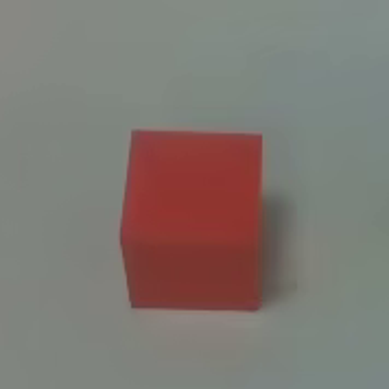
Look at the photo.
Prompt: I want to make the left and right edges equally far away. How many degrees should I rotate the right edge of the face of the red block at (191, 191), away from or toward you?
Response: 0°

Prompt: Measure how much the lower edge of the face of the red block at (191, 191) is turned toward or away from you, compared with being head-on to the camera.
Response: toward me by 38°

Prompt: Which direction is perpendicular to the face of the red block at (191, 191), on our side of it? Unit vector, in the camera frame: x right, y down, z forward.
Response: (0.00, -0.61, -0.79)

